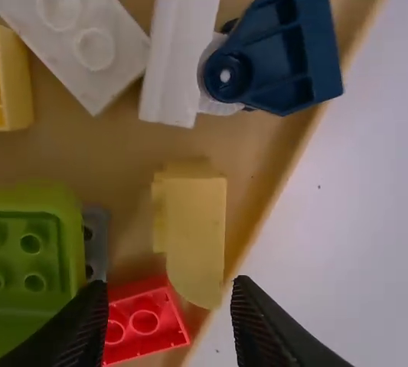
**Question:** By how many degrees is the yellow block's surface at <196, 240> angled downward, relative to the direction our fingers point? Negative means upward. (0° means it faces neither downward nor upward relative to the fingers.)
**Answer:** -13

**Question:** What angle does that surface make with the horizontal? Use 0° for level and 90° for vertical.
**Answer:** 3°

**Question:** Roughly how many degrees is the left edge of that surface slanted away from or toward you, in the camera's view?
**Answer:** Toward me by 3°

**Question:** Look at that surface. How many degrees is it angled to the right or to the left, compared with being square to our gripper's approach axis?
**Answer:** To the left by 2°

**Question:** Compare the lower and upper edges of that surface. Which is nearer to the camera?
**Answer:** The upper edge

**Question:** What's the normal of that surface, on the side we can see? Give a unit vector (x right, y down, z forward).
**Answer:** (0.08, 0.22, -0.97)

